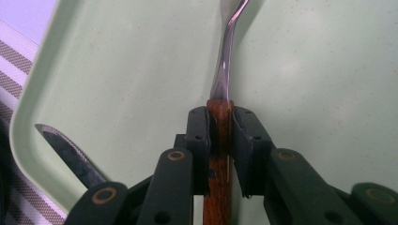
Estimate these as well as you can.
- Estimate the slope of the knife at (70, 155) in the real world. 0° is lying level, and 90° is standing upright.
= 1°
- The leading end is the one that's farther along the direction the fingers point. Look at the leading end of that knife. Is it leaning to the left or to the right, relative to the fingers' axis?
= to the left
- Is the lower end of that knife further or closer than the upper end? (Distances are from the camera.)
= closer
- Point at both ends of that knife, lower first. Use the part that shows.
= (99, 186) and (40, 121)
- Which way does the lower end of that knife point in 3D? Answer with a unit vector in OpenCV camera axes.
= [0.74, 0.64, -0.20]
